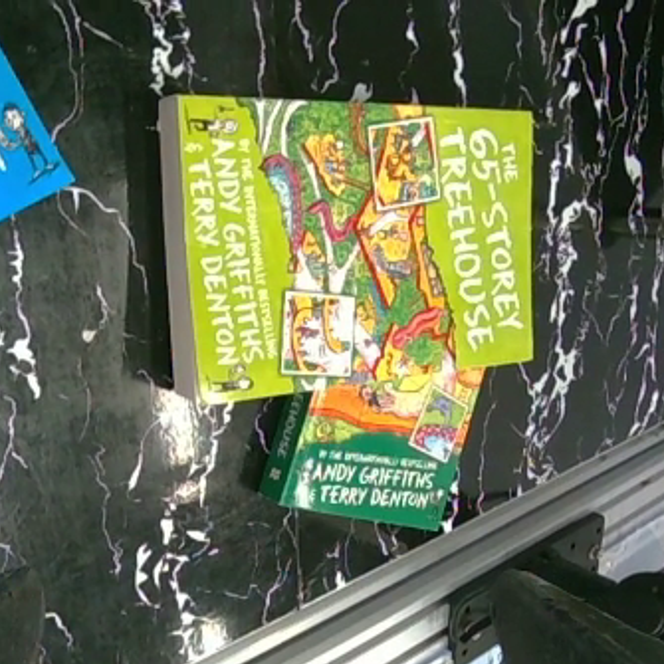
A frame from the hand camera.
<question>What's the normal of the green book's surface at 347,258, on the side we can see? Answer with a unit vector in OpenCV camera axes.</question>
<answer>(0.51, 0.05, -0.86)</answer>
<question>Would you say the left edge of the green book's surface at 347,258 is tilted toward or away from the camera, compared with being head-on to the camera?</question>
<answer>Toward</answer>
